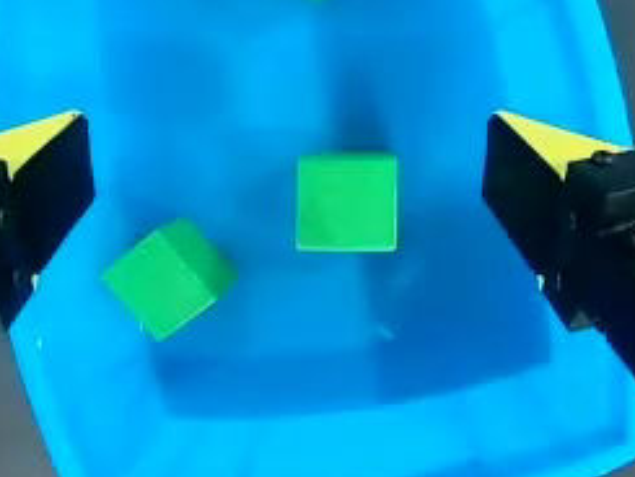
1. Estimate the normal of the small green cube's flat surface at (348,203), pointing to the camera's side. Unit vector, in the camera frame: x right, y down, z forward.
[-0.07, 0.20, -0.98]
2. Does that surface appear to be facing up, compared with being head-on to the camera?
No
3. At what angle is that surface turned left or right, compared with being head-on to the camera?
Left by 1 deg
